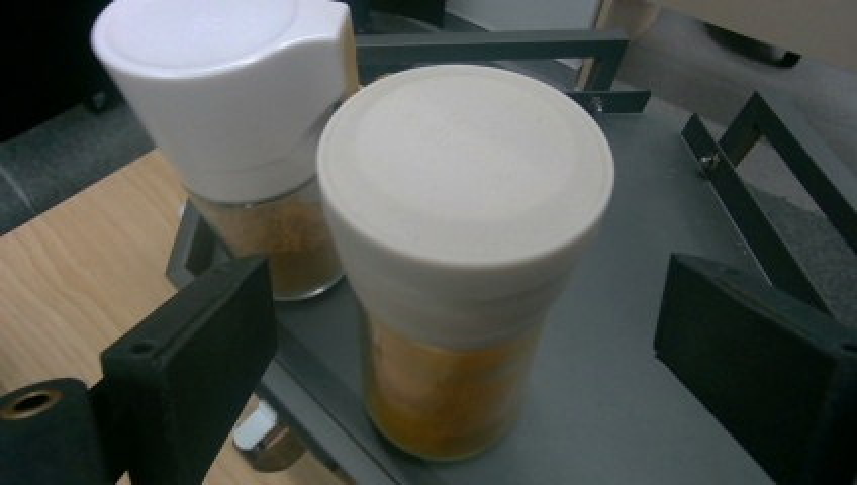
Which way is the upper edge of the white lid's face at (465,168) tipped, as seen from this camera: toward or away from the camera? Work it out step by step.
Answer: Normal (right, down, forward): x=0.00, y=-0.58, z=-0.82
Result: Away from the camera.
